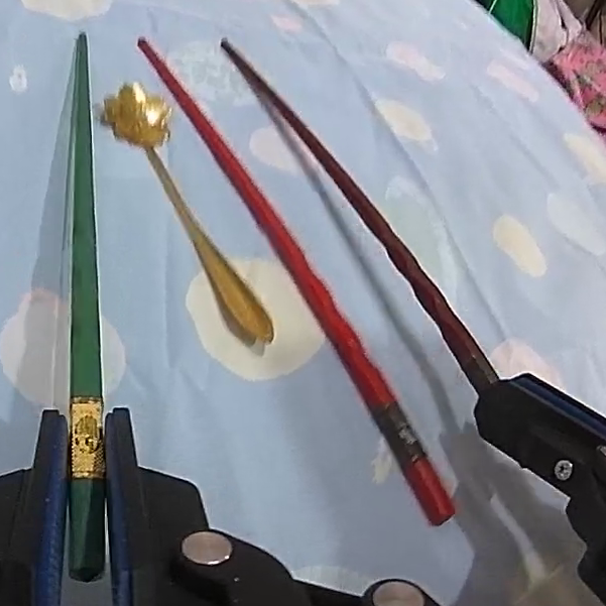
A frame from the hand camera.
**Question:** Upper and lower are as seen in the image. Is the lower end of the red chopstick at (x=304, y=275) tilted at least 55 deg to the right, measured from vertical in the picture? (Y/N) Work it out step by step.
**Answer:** Ends: lower (x=445, y=522); upper (x=138, y=39)
Result: N

